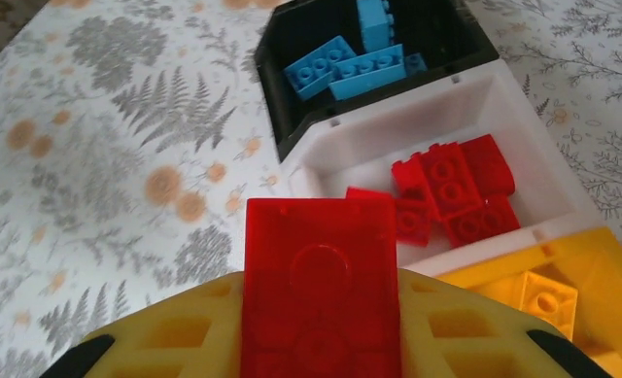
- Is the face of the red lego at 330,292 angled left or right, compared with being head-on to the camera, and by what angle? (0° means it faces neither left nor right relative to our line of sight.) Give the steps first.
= Normal (right, down, forward): [-0.06, -0.14, -0.99]
Result: left by 1 deg
